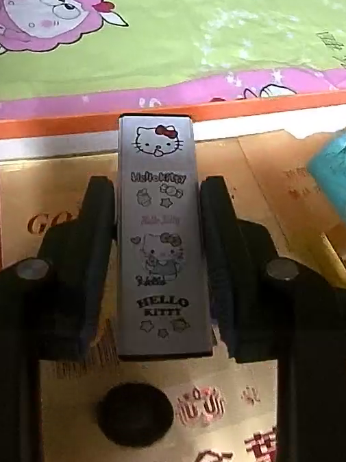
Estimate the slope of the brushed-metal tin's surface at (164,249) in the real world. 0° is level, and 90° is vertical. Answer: 9°
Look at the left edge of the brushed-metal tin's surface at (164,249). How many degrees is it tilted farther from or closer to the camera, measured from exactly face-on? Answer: closer by 10°
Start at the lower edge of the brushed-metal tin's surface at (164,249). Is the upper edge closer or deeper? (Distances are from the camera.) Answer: deeper
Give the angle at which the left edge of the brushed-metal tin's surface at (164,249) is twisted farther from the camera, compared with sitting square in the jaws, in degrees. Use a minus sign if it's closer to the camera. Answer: -8
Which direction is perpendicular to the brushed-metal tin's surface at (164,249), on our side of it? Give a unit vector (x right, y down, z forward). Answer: [0.18, -0.29, -0.94]
